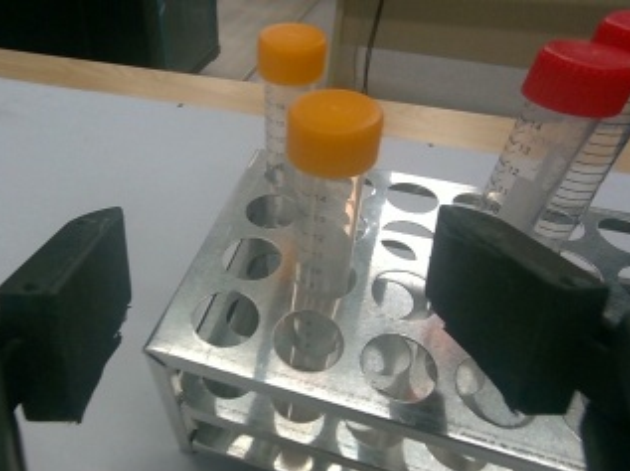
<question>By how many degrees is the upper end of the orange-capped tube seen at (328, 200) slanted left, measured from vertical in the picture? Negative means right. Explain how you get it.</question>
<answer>Ends: upper (337, 90); lower (319, 306)
Result: -5</answer>
